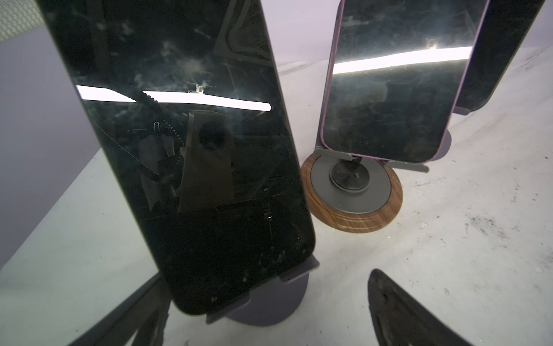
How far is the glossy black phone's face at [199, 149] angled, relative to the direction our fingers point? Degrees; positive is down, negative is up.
-17

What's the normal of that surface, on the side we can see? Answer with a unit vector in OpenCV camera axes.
x=0.29, y=0.17, z=-0.94

